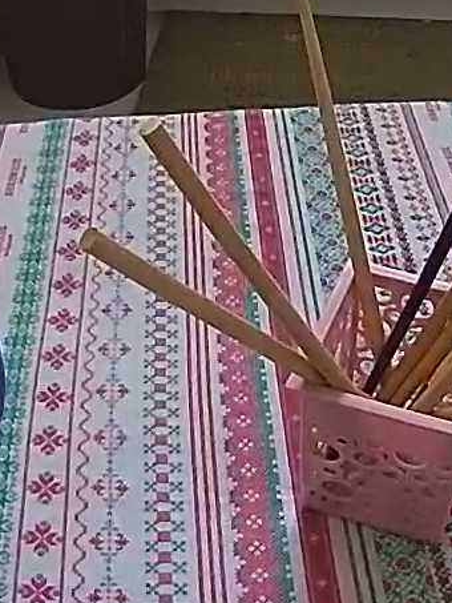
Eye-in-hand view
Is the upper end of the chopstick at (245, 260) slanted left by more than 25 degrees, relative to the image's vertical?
yep

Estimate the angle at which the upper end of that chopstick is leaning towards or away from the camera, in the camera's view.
towards the camera by 35 degrees

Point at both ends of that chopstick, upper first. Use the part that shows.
(145, 123) and (350, 394)

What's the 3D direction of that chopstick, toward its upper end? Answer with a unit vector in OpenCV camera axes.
[-0.52, -0.64, -0.57]

